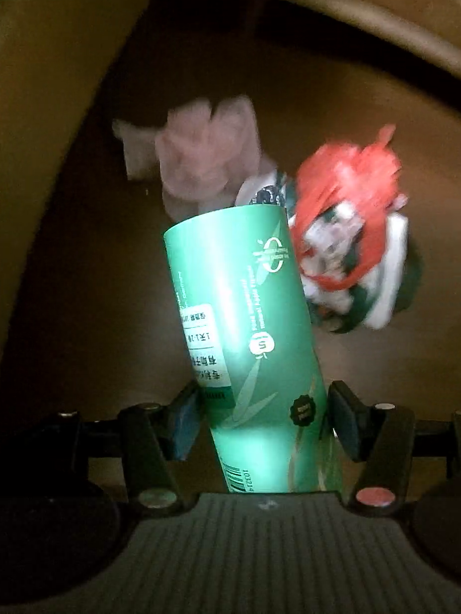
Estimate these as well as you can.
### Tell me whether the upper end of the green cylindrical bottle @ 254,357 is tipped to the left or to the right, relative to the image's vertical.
left

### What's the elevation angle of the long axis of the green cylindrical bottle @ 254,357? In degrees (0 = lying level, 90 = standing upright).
2°

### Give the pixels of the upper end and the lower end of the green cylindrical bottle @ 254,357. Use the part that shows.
224,209 and 287,503

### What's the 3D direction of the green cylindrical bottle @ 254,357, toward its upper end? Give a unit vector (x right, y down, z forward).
[-0.20, -0.98, -0.01]

